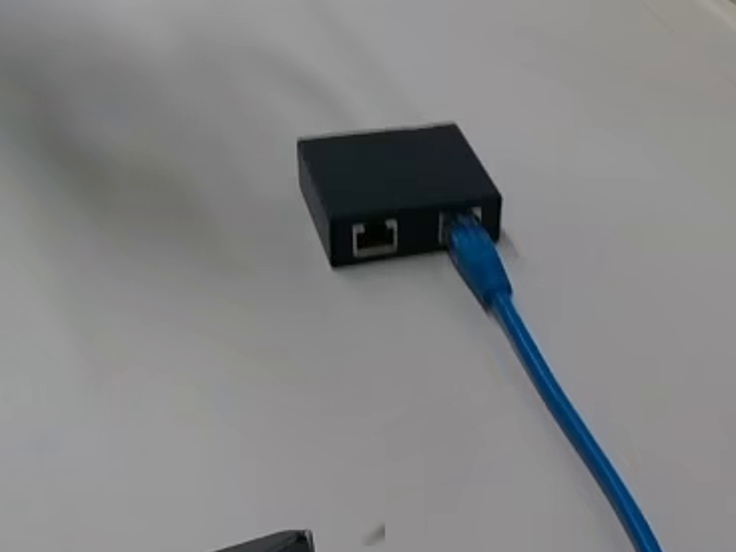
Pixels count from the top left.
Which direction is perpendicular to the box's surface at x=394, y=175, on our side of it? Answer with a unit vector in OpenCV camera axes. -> x=-0.01, y=-0.78, z=-0.63
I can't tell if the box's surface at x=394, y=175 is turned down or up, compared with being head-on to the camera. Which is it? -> Up
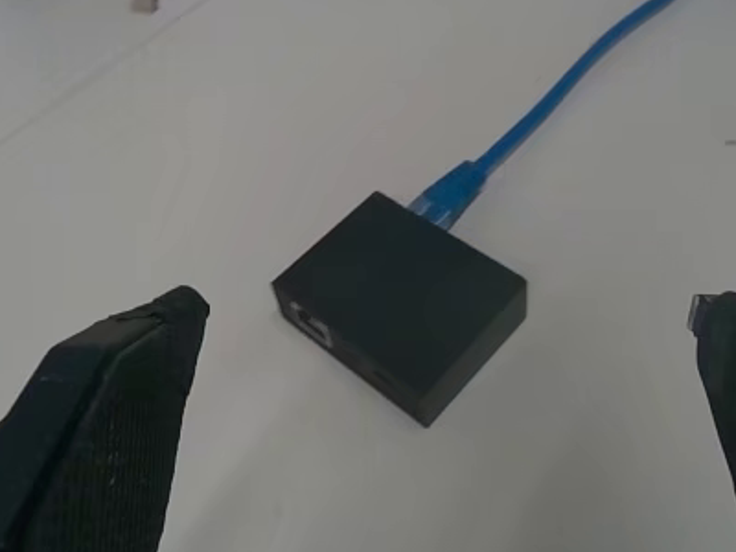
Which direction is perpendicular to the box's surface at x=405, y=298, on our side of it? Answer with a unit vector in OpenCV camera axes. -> x=-0.13, y=-0.58, z=-0.81
